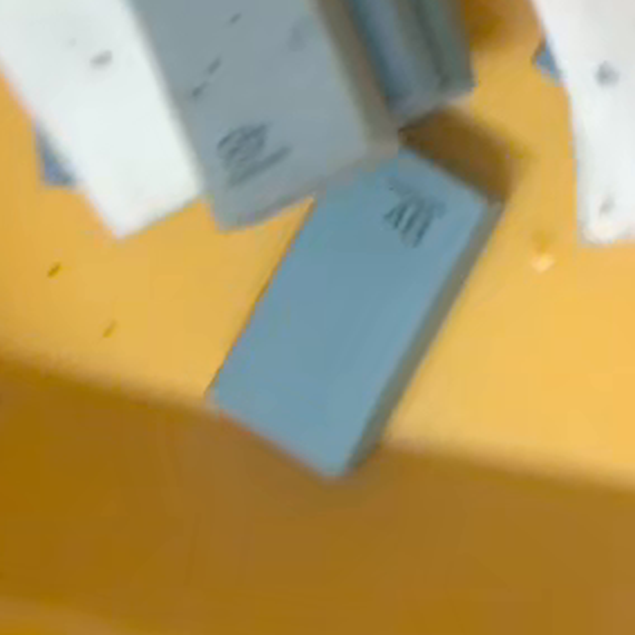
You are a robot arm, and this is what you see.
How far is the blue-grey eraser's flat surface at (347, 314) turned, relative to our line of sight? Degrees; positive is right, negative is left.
-24
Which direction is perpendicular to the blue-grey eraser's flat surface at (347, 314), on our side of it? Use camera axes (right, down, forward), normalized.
x=-0.42, y=0.03, z=-0.91
